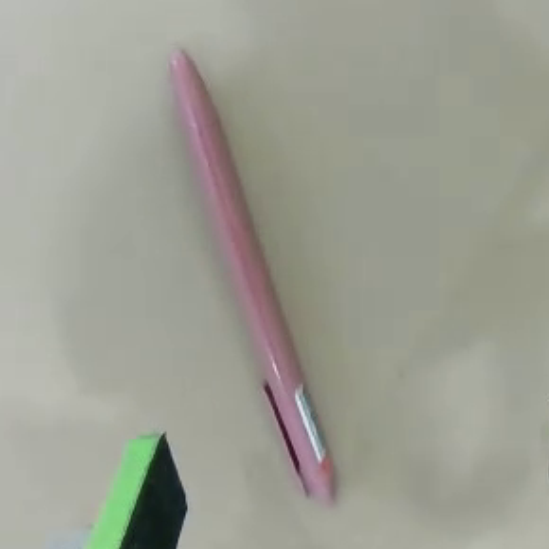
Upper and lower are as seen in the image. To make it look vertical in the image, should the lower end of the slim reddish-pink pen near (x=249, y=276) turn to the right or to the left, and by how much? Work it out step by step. Ends: lower (x=325, y=502); upper (x=182, y=49)
Result: Turn it 18 deg left.
